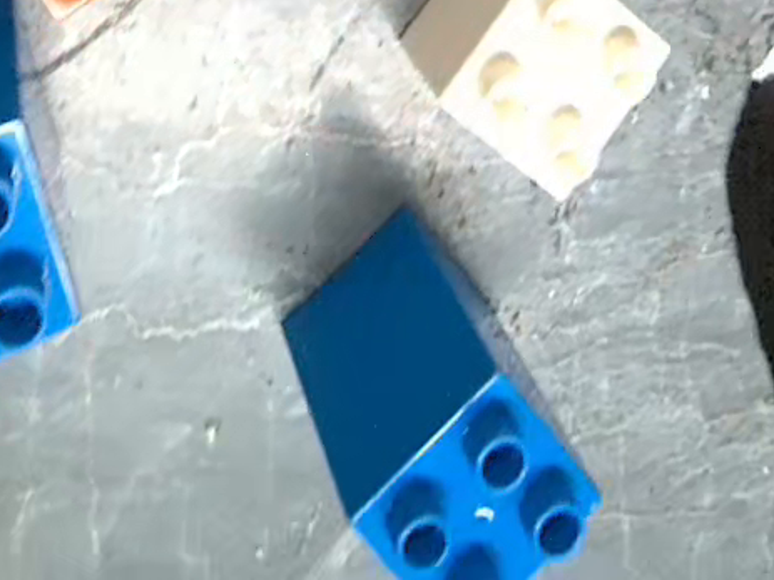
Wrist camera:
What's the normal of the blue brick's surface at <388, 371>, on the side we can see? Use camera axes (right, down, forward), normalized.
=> (-0.54, -0.54, -0.64)
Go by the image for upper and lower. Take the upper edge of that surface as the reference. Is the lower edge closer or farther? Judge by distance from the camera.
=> closer
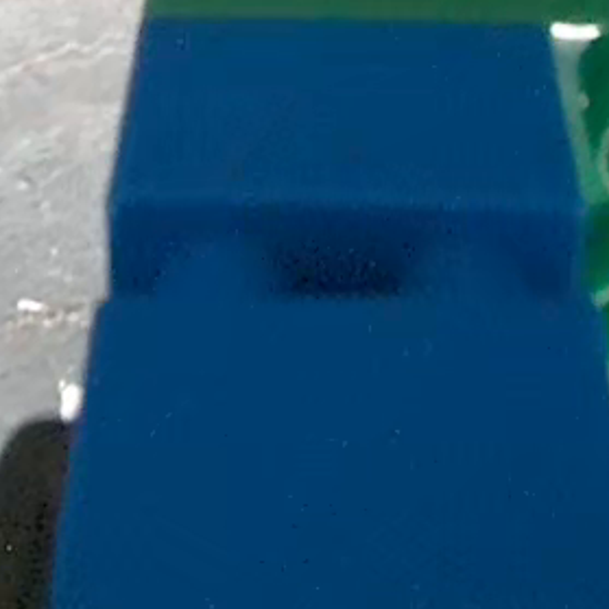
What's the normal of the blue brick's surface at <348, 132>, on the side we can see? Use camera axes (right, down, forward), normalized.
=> (0.00, -0.71, -0.71)
